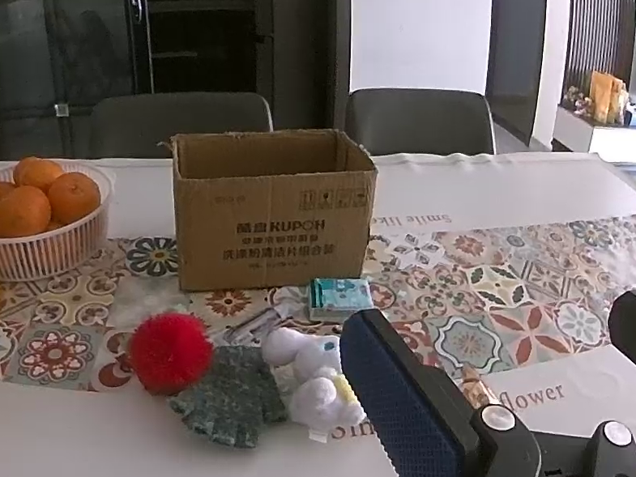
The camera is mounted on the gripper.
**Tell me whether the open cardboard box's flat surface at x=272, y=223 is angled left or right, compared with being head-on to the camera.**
right

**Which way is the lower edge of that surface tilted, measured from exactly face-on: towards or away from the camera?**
away from the camera

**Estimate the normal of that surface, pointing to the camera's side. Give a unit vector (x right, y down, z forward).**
[0.24, 0.53, -0.81]

